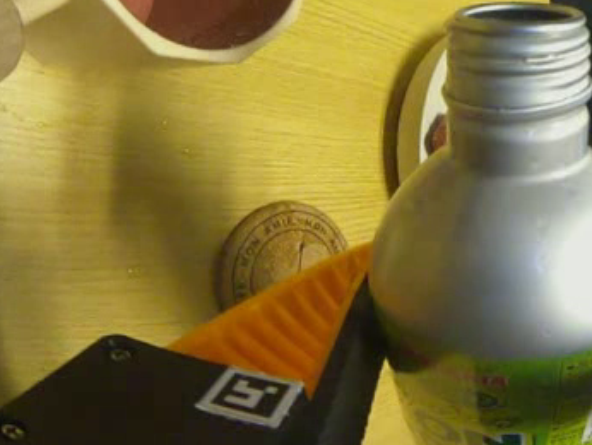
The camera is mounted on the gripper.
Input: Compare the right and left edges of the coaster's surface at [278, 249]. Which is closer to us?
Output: The left edge
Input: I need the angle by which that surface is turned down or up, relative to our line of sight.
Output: 3° down
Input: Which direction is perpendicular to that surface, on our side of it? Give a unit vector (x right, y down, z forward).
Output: (0.66, 0.00, -0.75)
